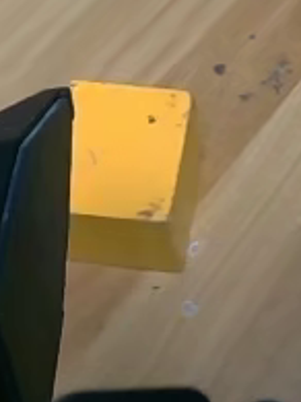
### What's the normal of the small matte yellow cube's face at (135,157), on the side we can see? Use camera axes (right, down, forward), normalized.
x=-0.13, y=-0.39, z=-0.91

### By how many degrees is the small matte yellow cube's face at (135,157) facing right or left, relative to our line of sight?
10 degrees left.

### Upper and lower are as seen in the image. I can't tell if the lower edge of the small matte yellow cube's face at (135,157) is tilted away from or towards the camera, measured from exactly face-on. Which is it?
Towards.

